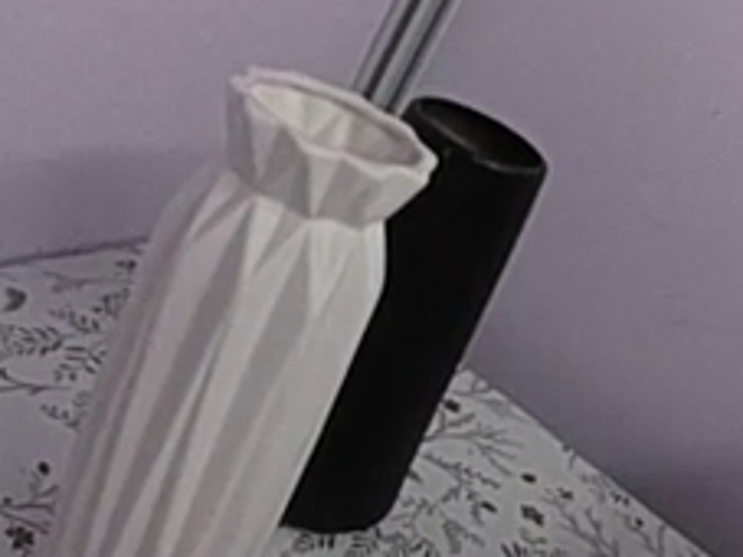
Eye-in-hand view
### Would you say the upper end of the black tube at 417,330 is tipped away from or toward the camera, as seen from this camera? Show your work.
Ends: upper 506,122; lower 334,541
Axis, lower to upper (right, down, forward): (0.33, -0.86, -0.39)
Result: Toward the camera

